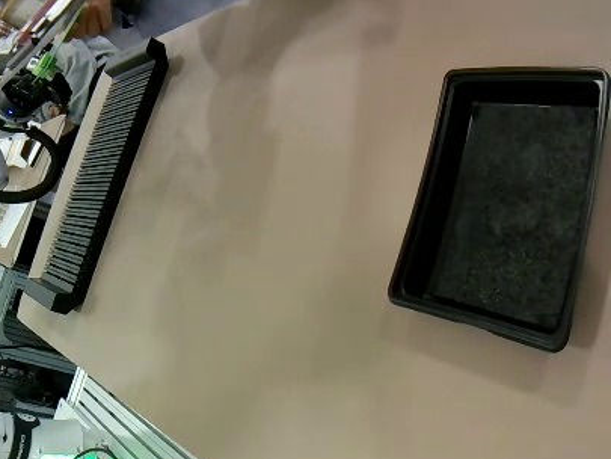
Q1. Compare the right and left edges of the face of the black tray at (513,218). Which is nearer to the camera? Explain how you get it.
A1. Normal (right, down, forward): x=-0.67, y=-0.38, z=-0.64
Result: the right edge

